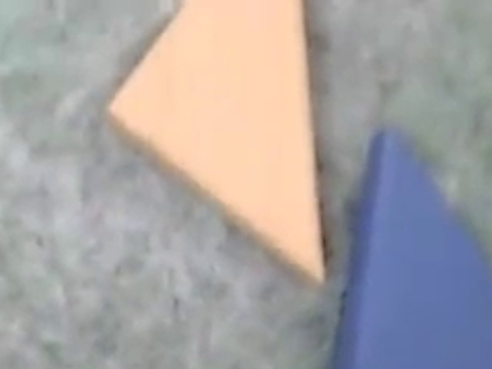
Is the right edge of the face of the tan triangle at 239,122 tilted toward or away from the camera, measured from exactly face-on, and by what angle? away by 3 degrees
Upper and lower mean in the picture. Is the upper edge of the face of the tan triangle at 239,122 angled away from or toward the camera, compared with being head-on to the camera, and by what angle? away by 11 degrees
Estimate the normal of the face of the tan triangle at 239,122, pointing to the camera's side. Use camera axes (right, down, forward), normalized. (0.06, -0.14, -0.99)
